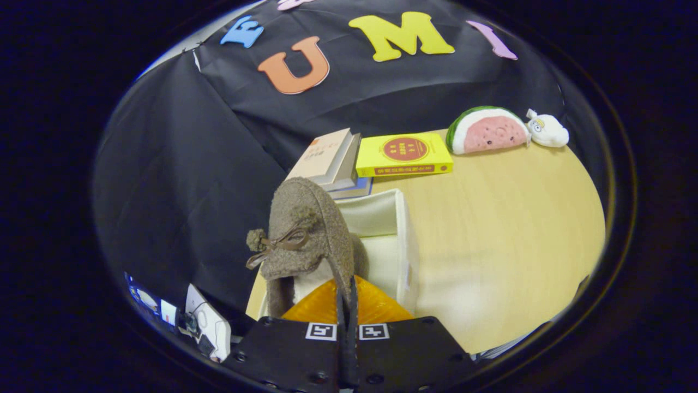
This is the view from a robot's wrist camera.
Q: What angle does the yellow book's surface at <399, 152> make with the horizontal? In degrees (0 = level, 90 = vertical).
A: 10 degrees
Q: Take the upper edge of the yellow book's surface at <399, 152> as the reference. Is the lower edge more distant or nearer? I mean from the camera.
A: nearer
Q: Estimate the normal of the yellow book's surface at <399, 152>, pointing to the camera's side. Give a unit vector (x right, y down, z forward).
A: x=-0.26, y=-0.61, z=-0.75
